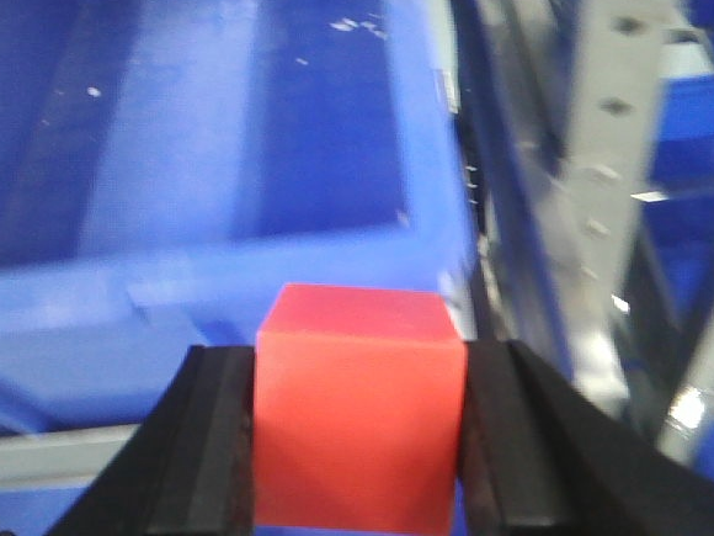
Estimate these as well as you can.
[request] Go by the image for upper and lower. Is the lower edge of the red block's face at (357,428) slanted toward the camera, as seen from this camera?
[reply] no
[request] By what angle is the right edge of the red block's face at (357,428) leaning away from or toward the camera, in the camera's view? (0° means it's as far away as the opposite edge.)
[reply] 0 degrees
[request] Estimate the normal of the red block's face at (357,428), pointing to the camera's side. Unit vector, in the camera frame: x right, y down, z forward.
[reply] x=0.01, y=0.22, z=-0.98
